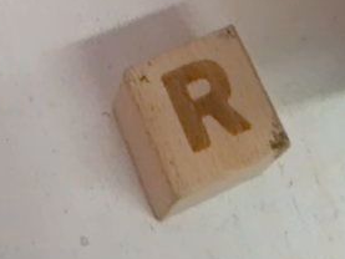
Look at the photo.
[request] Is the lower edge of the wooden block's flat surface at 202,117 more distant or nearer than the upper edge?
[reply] Nearer.
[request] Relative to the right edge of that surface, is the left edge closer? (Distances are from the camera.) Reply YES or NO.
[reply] YES
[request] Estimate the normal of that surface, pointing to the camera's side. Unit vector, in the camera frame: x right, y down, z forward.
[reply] [0.14, -0.25, -0.96]
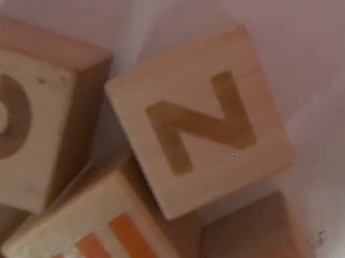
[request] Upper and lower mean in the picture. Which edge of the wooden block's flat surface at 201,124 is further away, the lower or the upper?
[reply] The lower edge.
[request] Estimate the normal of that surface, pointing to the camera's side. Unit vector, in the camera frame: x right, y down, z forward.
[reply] [-0.14, 0.24, -0.96]
